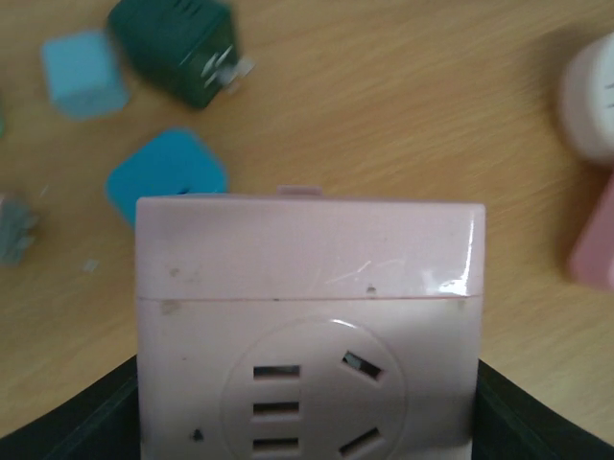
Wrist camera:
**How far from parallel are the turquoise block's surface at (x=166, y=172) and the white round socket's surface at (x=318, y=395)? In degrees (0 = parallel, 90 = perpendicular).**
20°

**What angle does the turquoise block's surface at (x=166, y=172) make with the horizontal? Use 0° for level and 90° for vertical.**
2°

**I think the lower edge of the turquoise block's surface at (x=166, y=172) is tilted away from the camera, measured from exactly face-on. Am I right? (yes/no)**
no

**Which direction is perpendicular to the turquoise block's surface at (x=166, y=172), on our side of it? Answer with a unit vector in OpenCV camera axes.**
[0.09, -0.20, -0.98]

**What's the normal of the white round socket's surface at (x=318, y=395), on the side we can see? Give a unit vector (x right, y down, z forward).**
[0.09, 0.15, -0.98]

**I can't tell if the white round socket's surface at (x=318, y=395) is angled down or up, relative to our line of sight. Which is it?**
down

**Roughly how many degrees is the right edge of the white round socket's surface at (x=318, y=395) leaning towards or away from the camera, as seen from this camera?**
away by 8°

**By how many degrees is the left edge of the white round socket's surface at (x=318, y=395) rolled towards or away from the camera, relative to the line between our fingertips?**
towards by 6°

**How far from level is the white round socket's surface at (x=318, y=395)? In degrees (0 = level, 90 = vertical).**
22°

